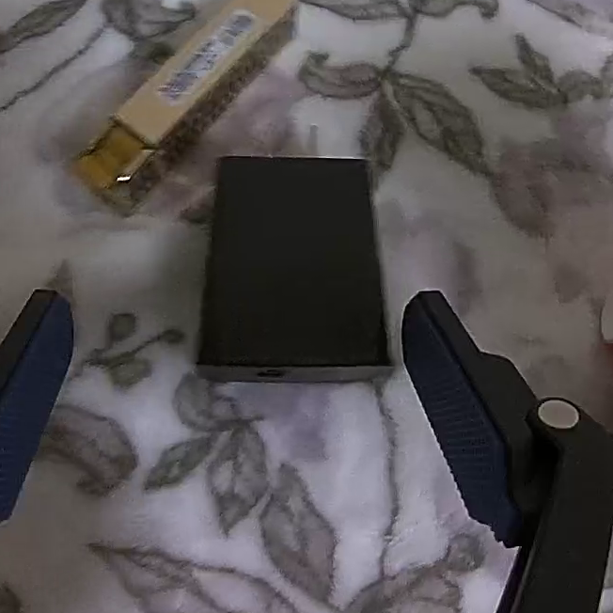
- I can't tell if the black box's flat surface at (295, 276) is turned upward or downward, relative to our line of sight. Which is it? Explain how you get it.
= Normal (right, down, forward): (0.10, -0.26, -0.96)
Result: Up.
